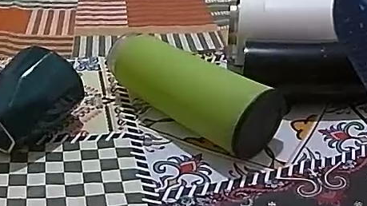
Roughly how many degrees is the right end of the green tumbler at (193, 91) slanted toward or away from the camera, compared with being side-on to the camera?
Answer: toward the camera by 38°
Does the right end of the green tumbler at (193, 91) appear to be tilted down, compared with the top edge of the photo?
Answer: yes
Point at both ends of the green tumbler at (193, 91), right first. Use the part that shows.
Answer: (273, 135) and (115, 43)
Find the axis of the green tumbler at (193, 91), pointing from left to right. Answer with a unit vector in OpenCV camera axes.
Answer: (0.67, 0.45, -0.59)
